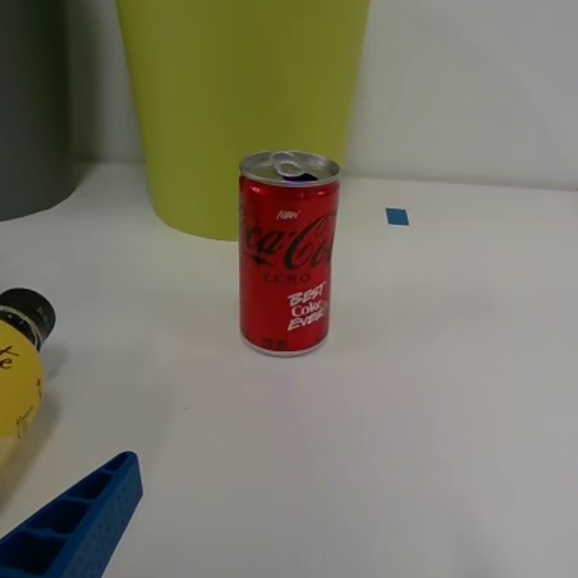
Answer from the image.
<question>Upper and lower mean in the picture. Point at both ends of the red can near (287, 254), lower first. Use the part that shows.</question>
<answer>(281, 355) and (294, 152)</answer>
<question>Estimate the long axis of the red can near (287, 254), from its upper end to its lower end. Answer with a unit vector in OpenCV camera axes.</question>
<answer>(-0.05, 0.87, 0.49)</answer>
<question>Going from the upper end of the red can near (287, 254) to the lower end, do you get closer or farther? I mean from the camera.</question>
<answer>farther</answer>
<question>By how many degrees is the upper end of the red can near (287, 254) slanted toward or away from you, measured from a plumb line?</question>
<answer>0°</answer>
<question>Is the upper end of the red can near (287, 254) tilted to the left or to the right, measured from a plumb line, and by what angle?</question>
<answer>to the right by 1°</answer>
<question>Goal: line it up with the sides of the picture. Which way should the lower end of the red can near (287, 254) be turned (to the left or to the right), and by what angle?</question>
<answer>turn it to the right by 4°</answer>
